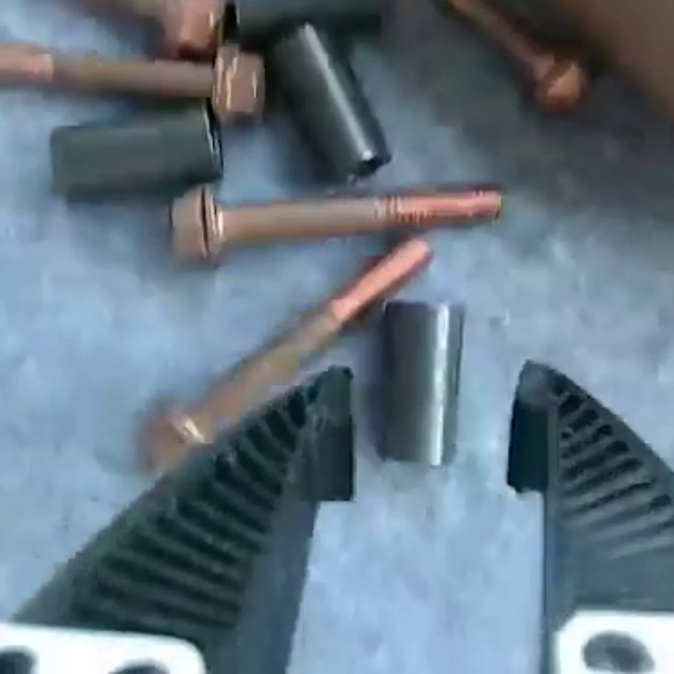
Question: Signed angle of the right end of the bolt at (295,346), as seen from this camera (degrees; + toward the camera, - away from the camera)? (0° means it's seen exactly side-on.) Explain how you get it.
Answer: Ends: right (428,243); left (147,461)
Axis, left to right (right, down, forward): (0.78, -0.62, 0.07)
Result: -1

